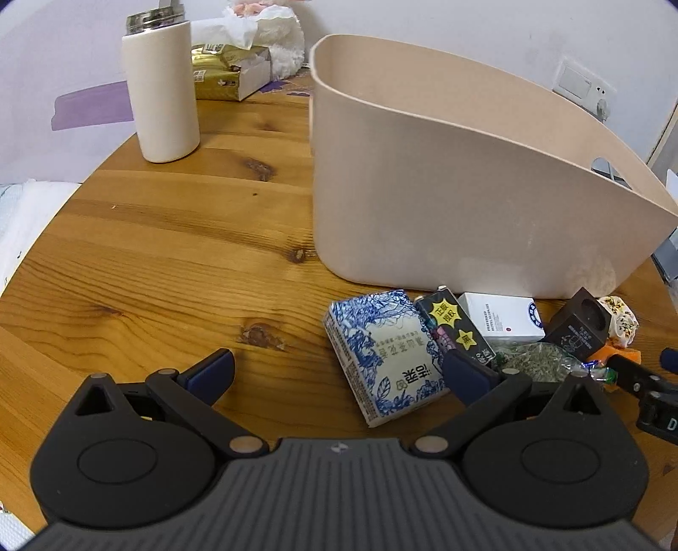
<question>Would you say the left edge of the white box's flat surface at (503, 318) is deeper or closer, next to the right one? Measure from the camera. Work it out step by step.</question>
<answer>Normal (right, down, forward): (0.12, -0.59, -0.80)
Result: closer</answer>
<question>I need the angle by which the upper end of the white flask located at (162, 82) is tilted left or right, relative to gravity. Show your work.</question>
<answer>Ends: upper (158, 5); lower (172, 160)
Axis, lower to upper (right, down, forward): (0.16, -0.61, -0.78)
Up: (0.12, -0.61, -0.78)
Result: 2° right</answer>
